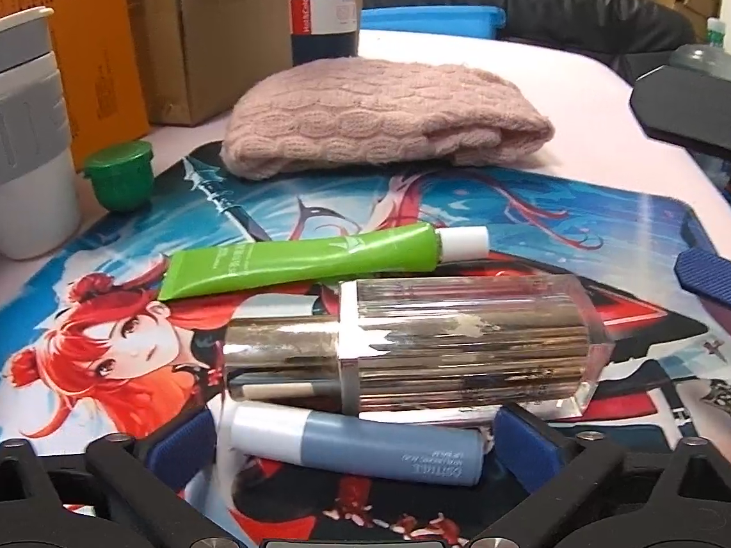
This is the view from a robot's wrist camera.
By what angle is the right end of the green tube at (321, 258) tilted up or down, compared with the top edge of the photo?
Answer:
up by 6°
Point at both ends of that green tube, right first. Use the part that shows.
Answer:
(488, 241) and (156, 278)
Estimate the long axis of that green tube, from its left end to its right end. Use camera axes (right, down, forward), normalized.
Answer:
(0.99, -0.10, 0.00)
